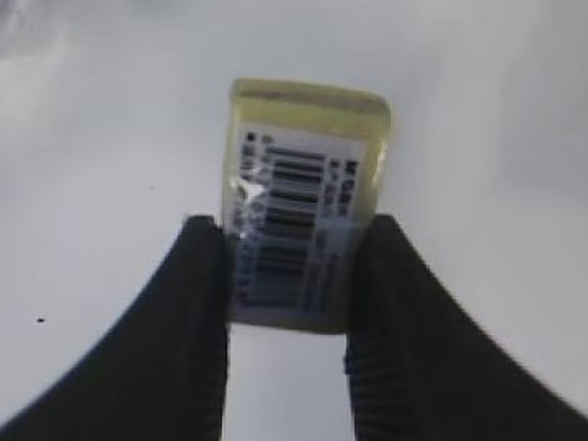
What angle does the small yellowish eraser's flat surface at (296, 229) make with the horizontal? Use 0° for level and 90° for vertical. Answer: 7°.
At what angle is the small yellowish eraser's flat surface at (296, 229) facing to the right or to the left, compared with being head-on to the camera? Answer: 1° to the left.
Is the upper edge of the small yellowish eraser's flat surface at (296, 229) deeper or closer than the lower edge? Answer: Closer.
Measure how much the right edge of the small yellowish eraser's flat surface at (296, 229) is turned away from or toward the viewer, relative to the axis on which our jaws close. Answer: 3° toward the viewer.
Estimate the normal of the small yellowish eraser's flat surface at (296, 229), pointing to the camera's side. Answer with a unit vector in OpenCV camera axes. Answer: x=-0.02, y=0.39, z=-0.92
